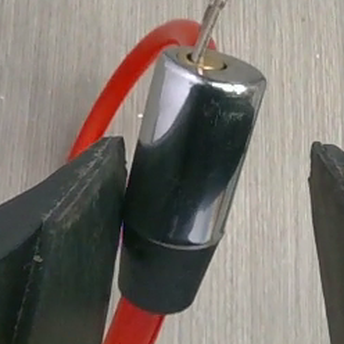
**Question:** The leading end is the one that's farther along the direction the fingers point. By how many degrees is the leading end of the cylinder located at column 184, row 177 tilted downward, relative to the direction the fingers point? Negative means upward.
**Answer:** -54

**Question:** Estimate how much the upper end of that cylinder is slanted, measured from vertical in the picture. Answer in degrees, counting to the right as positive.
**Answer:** 13

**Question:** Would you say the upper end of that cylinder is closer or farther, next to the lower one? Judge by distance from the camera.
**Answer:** Closer.

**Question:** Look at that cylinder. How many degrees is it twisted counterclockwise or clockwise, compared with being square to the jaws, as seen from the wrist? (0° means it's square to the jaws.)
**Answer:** CW by 16°.

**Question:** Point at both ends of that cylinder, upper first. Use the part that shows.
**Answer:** column 213, row 51 and column 153, row 312

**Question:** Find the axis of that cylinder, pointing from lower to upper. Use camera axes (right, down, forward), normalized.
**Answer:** (0.20, -0.90, -0.39)

